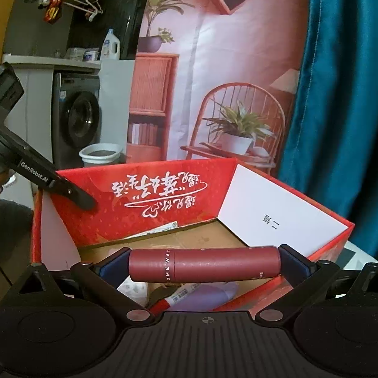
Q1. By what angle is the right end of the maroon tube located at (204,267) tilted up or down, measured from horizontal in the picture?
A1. Up by 2°.

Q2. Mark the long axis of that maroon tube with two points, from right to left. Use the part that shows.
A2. (280,261) and (128,266)

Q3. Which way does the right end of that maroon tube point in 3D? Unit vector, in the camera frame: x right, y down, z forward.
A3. x=1.00, y=0.00, z=0.03

